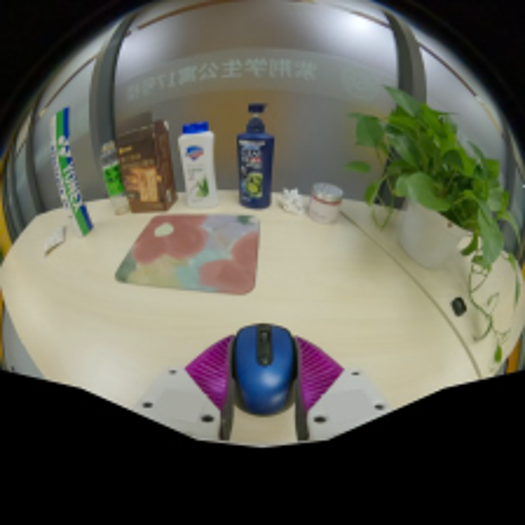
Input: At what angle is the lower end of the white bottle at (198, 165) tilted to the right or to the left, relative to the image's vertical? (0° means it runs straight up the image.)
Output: To the right by 6°
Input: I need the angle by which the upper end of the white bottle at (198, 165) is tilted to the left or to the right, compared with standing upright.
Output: To the left by 1°
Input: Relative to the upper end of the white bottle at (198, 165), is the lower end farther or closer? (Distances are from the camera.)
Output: Farther
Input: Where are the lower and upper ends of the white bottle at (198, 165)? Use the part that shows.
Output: (204, 207) and (194, 123)
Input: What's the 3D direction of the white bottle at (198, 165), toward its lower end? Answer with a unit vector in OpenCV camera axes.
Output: x=-0.01, y=0.73, z=0.68
